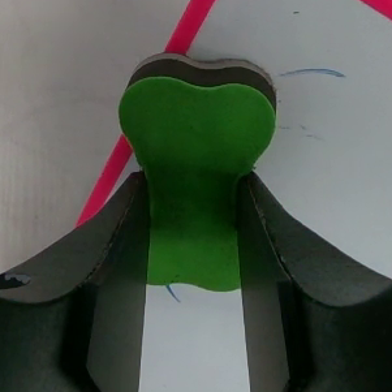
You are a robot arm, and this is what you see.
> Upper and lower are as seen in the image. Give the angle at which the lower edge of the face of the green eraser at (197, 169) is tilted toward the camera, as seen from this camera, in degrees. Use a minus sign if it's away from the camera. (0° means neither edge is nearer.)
-32
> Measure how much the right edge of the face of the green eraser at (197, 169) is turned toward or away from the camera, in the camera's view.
2 degrees toward
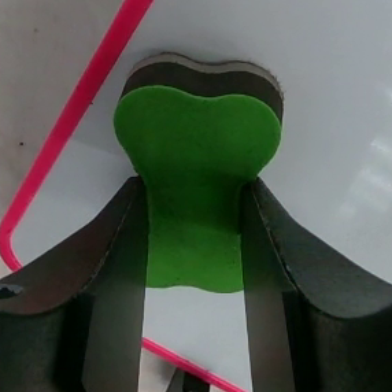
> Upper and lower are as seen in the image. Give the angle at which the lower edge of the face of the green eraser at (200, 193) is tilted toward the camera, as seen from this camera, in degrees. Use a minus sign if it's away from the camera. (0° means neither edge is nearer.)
-42
